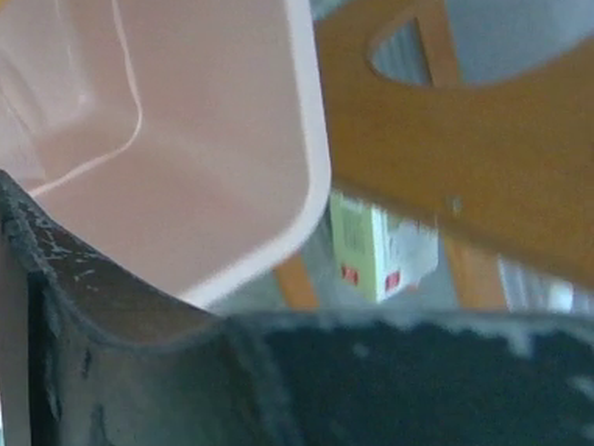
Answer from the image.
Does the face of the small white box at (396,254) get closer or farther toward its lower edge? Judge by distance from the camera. farther
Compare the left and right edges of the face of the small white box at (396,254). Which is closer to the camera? the left edge
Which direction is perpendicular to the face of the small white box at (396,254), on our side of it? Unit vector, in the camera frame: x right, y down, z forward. [0.69, 0.41, -0.60]
